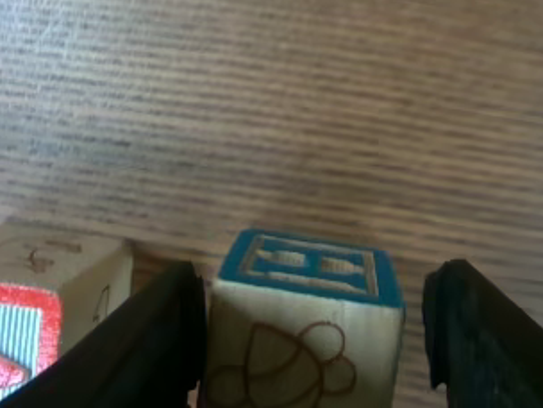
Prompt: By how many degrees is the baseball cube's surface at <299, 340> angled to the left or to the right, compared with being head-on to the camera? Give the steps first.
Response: Normal (right, down, forward): x=-0.12, y=0.16, z=-0.98
Result: 4° to the left

